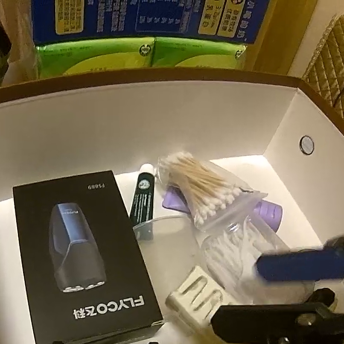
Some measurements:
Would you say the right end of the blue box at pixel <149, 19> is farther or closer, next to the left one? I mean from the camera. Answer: farther
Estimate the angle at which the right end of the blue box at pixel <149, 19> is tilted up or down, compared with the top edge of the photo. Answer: 0 deg
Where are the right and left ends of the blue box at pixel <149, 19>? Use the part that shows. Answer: <267, 30> and <32, 30>
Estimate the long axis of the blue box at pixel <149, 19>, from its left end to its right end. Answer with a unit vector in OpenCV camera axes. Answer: x=0.89, y=-0.18, z=0.42
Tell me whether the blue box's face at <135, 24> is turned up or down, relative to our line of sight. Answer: down
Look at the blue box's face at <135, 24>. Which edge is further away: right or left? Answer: the right edge
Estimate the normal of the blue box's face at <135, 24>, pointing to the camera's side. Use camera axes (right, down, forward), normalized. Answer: x=0.41, y=0.71, z=-0.57
